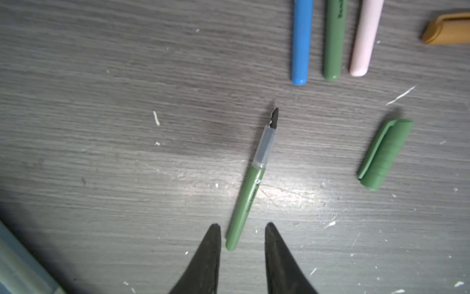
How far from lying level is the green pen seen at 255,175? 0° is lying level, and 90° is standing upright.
2°

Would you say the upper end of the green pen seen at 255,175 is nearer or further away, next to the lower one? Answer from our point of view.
Nearer

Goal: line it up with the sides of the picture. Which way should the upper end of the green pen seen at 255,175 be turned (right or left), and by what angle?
Turn it 19° left

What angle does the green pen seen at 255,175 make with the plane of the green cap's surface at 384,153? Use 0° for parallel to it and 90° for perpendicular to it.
2°

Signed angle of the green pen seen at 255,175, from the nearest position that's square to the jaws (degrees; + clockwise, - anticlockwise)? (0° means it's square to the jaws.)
17

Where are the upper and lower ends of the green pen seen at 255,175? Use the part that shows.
278,108 and 228,250

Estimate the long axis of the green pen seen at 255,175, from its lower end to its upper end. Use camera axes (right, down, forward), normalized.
x=0.28, y=-0.90, z=-0.33

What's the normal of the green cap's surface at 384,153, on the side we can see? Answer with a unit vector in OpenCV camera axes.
x=-0.50, y=0.12, z=-0.85

